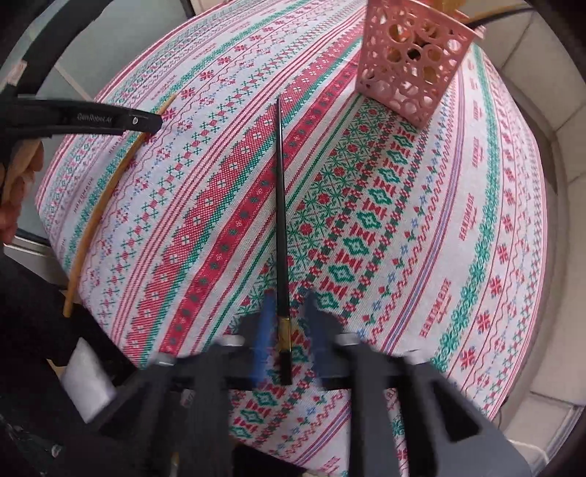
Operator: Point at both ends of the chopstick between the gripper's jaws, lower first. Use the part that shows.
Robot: x=286, y=385 and x=278, y=96
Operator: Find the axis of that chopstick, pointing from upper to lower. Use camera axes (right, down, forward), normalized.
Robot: x=0.04, y=0.96, z=-0.27
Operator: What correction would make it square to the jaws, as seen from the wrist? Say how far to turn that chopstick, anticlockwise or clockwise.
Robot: Turn it 2 deg clockwise.
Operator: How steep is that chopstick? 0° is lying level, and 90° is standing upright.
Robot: 4 deg.
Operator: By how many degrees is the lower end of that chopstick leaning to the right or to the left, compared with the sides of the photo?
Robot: 2 deg right.
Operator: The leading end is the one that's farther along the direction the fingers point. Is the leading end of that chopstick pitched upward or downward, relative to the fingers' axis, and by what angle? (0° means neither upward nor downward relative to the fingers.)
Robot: 60 deg up.
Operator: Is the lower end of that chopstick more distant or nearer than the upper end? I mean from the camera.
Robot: Nearer.
